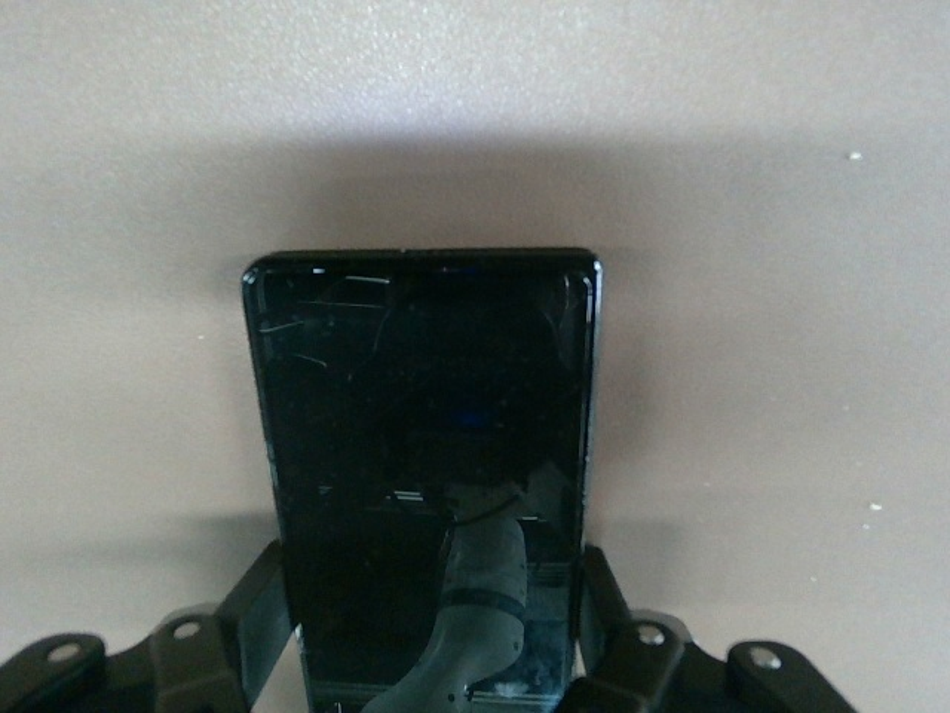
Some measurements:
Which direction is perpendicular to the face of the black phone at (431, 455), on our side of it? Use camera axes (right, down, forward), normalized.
x=-0.04, y=0.33, z=-0.94

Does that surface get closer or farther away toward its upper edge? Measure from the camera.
closer

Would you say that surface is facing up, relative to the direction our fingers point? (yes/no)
no

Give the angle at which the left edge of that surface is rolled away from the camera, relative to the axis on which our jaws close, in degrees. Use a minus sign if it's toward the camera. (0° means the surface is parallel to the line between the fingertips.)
3

